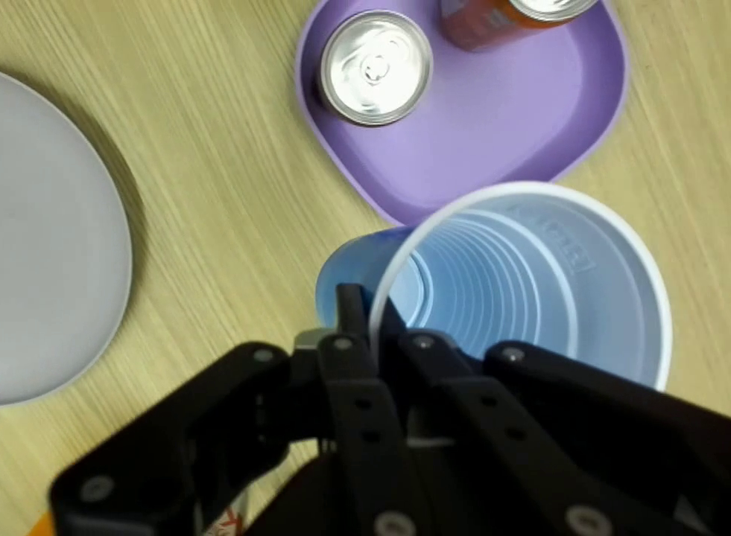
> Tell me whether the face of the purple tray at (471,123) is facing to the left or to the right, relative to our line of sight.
right
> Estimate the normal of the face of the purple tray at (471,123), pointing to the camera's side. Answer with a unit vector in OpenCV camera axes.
(0.13, 0.24, -0.96)
